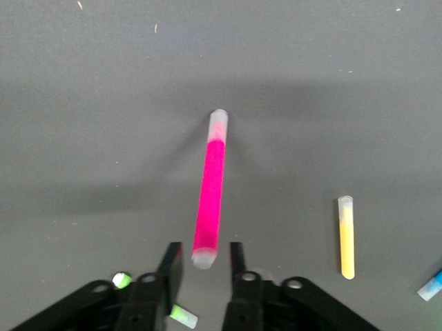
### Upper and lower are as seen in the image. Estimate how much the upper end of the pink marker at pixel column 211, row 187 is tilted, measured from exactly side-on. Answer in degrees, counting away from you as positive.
50

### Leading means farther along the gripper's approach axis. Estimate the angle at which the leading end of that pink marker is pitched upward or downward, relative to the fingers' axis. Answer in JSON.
{"direction": "up", "degrees": 36}

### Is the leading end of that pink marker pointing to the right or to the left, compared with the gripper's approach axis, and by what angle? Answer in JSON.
{"direction": "right", "degrees": 4}

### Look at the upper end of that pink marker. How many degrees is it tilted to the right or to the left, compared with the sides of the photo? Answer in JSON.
{"direction": "right", "degrees": 6}

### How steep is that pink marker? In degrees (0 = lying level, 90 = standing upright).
73°

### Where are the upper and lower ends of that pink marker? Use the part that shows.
column 219, row 109 and column 203, row 268

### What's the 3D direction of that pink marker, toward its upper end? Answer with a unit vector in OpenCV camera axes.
[0.05, -0.64, 0.76]

